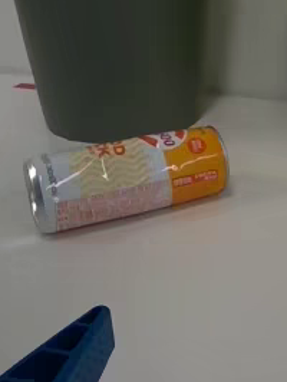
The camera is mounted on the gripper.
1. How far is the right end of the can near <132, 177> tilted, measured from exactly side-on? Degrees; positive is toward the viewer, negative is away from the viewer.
-12
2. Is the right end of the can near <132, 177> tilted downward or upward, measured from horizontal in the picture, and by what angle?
12° upward
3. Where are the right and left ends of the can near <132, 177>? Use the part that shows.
<227, 157> and <29, 200>
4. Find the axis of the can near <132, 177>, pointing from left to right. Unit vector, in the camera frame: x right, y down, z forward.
[0.95, -0.22, 0.22]
